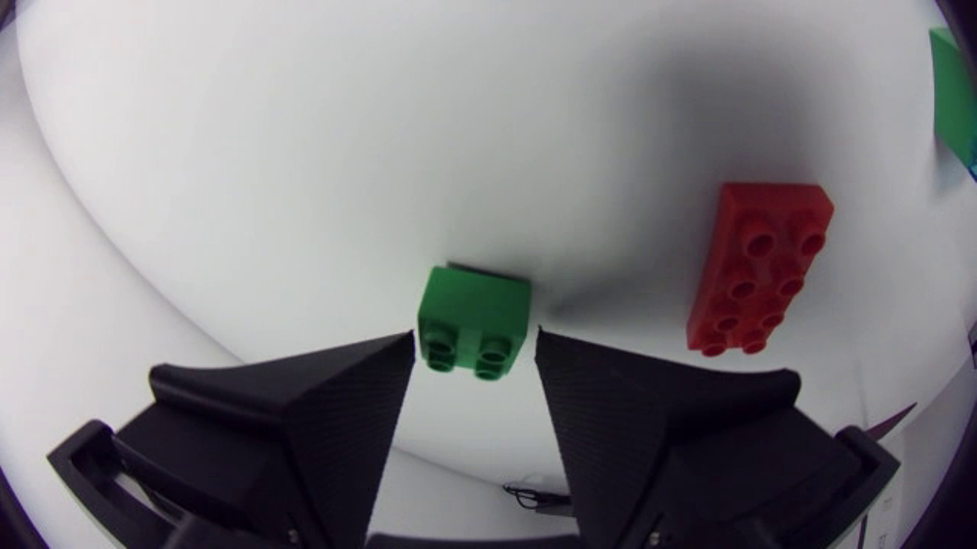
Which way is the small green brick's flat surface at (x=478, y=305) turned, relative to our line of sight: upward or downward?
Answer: Upward
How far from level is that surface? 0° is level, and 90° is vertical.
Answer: 80 degrees
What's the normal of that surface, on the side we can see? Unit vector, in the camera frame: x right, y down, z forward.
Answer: [0.12, -0.45, -0.88]
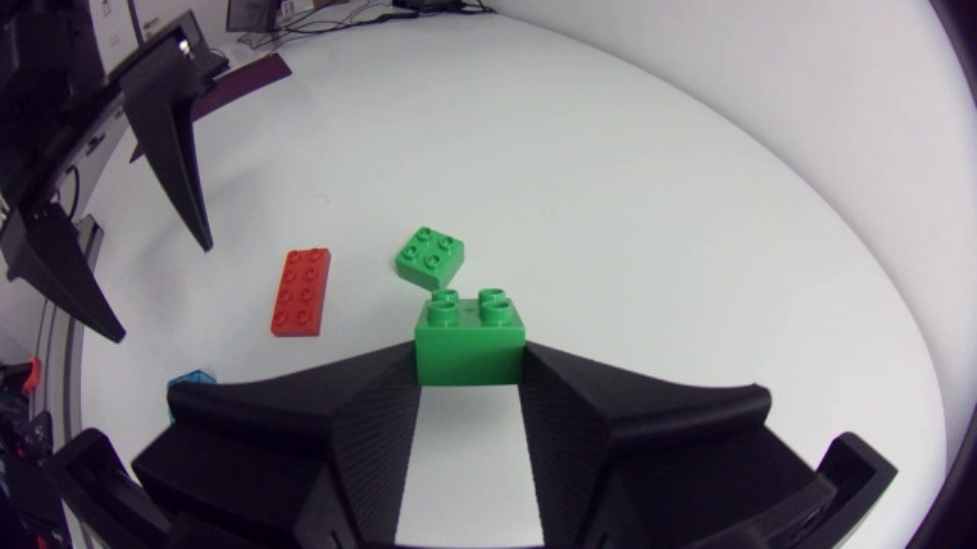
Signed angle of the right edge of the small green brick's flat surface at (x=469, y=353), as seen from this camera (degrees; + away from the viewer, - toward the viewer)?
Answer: 1
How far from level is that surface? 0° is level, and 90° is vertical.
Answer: 49 degrees
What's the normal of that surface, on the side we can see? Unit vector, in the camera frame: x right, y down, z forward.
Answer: [0.07, 0.22, -0.97]
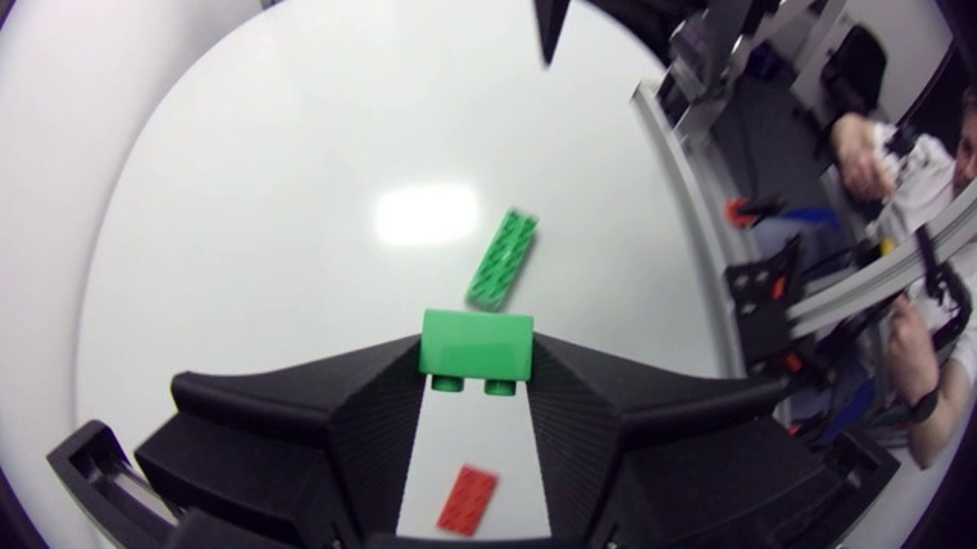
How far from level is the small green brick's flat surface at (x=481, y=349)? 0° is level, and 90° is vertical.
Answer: 9 degrees
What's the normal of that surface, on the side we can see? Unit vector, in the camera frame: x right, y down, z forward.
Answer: [-0.02, -0.22, -0.98]
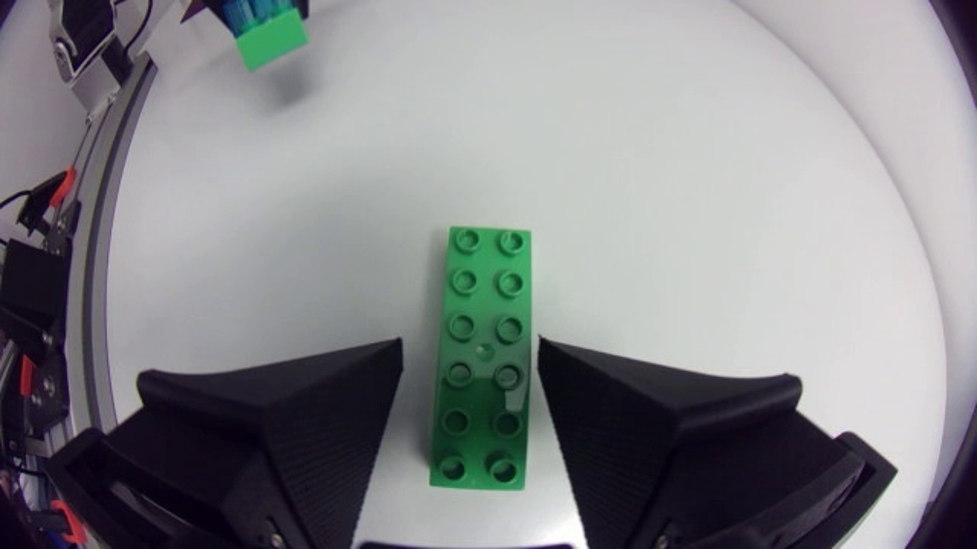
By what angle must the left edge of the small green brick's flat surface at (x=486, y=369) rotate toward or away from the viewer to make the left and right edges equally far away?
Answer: Turn it 1 degree away from the viewer
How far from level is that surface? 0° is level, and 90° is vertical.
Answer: 1 degree
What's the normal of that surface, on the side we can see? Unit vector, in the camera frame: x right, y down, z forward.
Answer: [0.02, -0.36, -0.93]
